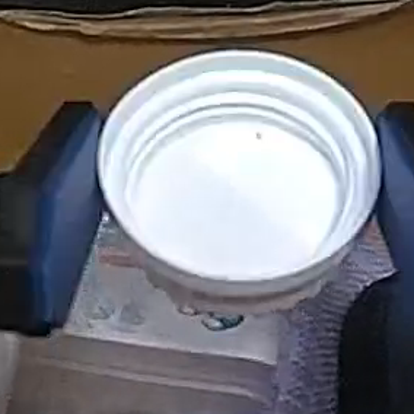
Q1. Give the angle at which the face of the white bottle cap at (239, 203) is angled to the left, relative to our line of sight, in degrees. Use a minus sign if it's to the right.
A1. 1

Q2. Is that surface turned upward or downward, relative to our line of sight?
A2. up

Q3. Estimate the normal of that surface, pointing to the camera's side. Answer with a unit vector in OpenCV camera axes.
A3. (-0.04, -0.45, -0.89)

